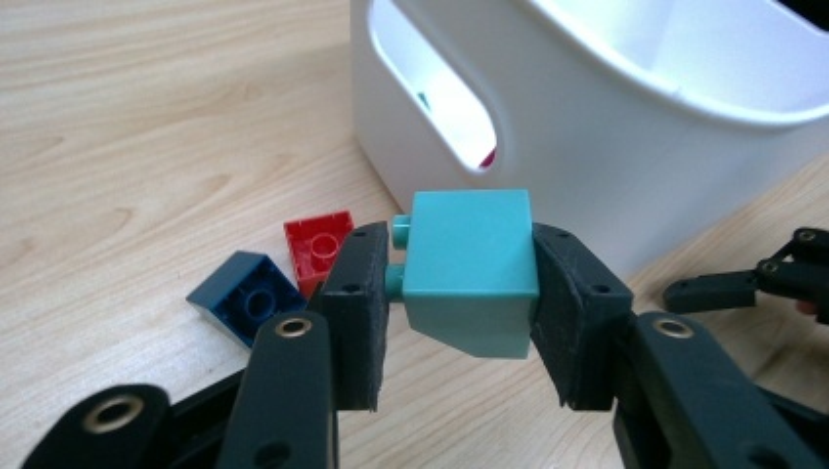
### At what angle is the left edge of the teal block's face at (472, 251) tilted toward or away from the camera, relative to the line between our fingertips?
4 deg away from the camera.

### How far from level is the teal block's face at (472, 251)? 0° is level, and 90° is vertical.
14 deg.

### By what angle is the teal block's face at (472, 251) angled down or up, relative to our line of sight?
33 deg up.

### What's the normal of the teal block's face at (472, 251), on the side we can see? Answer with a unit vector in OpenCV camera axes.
[-0.08, -0.58, -0.81]

